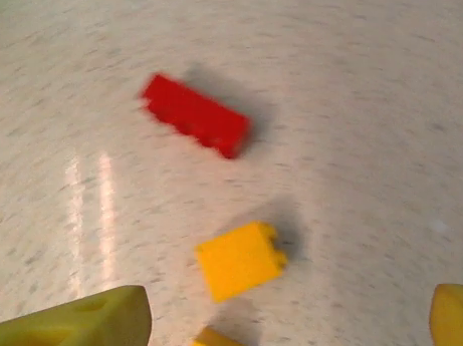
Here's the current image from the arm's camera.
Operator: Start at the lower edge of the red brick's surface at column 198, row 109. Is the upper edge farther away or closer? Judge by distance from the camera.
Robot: farther away
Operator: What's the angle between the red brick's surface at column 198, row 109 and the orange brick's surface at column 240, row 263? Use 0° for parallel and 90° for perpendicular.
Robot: 2 deg
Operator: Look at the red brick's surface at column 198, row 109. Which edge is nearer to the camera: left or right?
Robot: right
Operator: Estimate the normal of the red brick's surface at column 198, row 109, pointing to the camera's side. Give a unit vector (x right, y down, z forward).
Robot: (-0.11, -0.14, -0.98)
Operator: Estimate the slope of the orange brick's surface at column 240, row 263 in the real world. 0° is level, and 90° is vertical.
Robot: 1 deg
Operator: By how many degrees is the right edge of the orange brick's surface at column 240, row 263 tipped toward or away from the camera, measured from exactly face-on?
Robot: toward by 5 deg
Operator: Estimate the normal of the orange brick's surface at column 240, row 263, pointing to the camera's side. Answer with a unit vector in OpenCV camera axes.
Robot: (-0.11, -0.17, -0.98)
